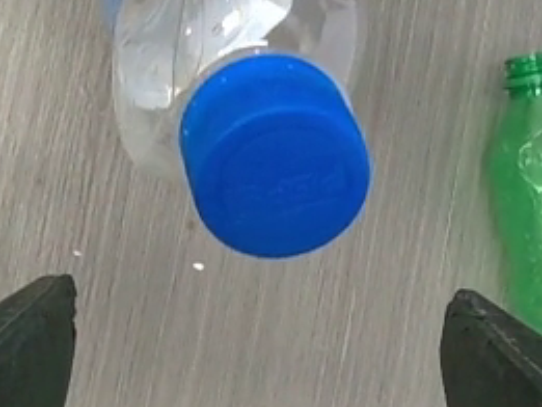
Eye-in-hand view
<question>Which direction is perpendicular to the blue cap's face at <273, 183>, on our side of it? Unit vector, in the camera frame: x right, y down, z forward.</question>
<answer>x=0.01, y=0.43, z=-0.90</answer>
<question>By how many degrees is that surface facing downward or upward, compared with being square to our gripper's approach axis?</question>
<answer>up by 24 degrees</answer>
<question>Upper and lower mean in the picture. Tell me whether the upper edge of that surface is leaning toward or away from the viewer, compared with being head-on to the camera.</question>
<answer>toward</answer>
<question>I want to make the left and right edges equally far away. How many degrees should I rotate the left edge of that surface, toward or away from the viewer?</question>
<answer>turn it away from the viewer by 1 degree</answer>
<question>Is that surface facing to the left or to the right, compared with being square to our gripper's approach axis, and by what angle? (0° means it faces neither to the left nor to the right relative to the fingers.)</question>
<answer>right by 1 degree</answer>
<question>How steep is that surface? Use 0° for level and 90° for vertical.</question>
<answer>31 degrees</answer>
